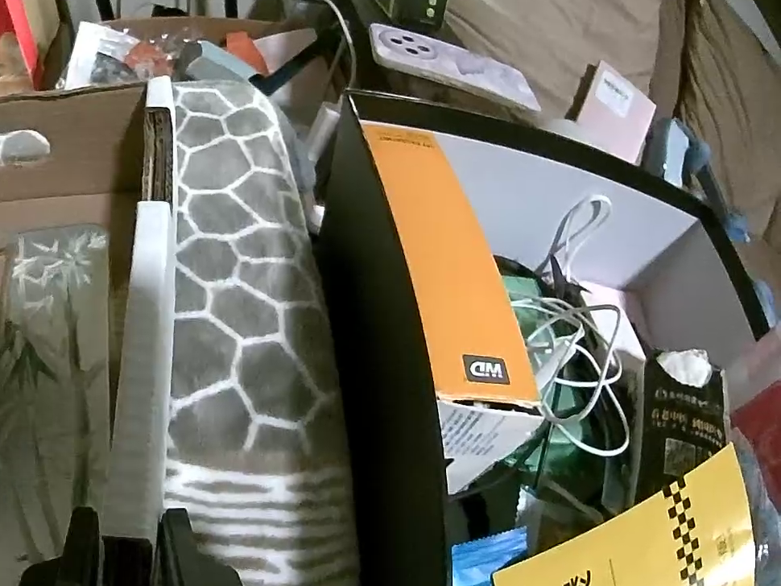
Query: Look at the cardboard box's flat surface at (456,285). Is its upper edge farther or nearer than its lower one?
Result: Farther
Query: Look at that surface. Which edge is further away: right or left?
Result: Right
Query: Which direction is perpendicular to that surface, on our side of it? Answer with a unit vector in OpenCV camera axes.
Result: [0.28, -0.67, -0.69]
